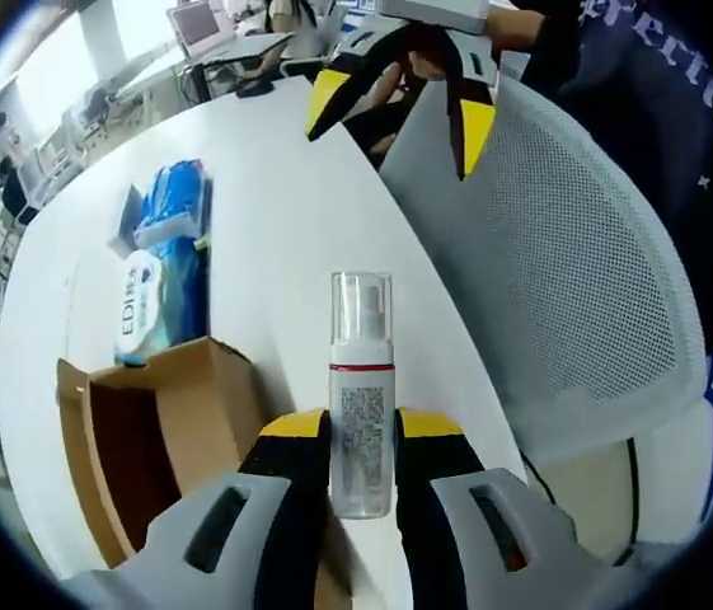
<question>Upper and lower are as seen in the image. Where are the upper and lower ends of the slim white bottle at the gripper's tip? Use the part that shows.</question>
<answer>column 363, row 272 and column 360, row 518</answer>
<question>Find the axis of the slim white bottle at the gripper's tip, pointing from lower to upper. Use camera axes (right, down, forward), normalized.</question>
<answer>(0.01, -0.98, 0.20)</answer>
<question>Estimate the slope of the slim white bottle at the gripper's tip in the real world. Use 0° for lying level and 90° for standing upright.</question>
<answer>11 degrees</answer>
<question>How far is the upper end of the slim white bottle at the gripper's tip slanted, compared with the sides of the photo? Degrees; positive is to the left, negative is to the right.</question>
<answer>-1</answer>
